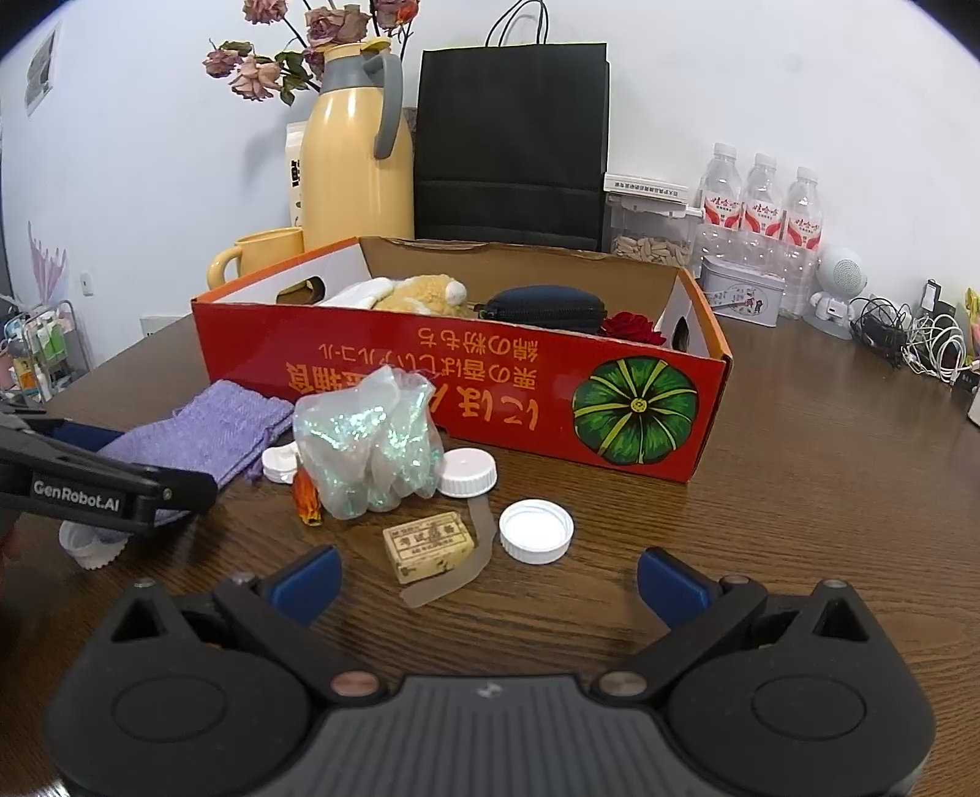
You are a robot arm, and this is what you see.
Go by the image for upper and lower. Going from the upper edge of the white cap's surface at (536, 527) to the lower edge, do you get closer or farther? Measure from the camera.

Closer.

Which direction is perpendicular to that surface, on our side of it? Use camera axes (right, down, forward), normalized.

x=0.03, y=-0.86, z=-0.50

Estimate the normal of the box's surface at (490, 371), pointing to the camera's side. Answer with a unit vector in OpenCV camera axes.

x=-0.29, y=0.49, z=-0.82

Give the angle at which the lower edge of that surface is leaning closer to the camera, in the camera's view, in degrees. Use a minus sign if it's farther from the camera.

-28

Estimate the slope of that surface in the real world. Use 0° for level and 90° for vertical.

87 degrees.

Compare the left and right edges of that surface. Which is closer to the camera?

Right.

